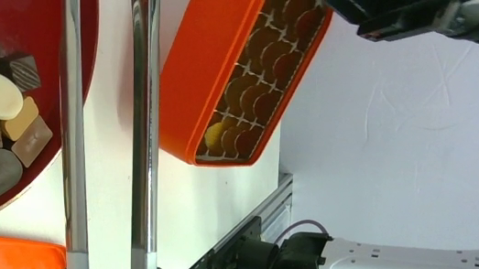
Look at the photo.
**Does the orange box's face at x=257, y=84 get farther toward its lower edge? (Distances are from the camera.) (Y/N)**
Y

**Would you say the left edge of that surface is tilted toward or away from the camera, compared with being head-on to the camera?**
Toward

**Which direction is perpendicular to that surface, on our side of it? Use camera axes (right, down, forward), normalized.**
(0.69, 0.37, -0.62)

